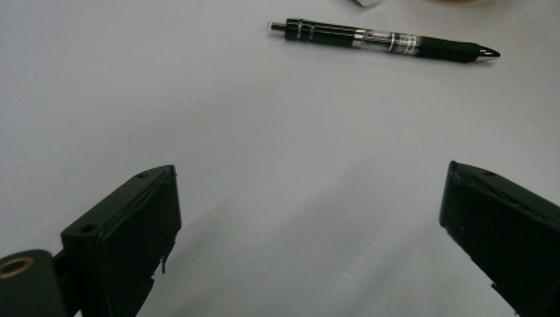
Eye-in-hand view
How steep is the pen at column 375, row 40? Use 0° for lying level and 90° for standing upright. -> 0 deg
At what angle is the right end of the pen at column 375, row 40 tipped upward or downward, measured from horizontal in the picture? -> 8 deg downward
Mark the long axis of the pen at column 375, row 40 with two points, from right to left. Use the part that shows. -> column 499, row 57 and column 269, row 26
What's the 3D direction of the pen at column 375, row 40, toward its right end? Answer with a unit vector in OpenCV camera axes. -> [0.99, 0.12, 0.02]
